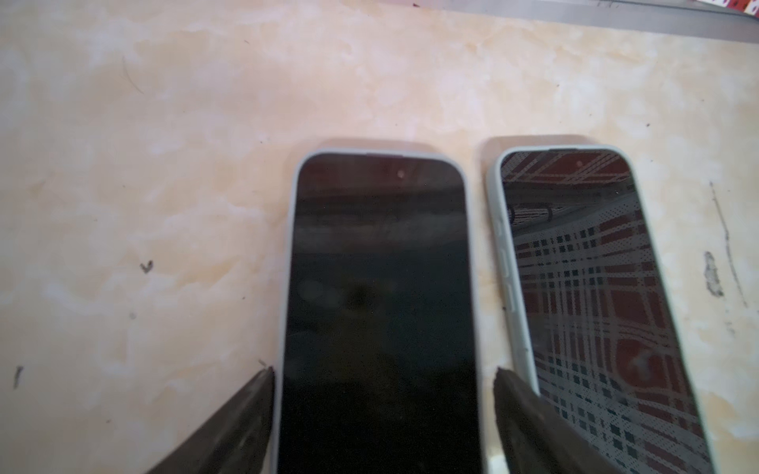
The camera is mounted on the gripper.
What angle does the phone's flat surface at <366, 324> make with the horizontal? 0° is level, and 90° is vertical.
1 degree.
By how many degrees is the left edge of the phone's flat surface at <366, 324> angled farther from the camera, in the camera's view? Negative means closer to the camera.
-5
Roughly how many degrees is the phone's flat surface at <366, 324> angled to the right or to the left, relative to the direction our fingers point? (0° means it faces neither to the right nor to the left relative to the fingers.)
10 degrees right.
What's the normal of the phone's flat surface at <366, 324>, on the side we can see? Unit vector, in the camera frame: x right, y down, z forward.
(0.12, -0.19, -0.97)
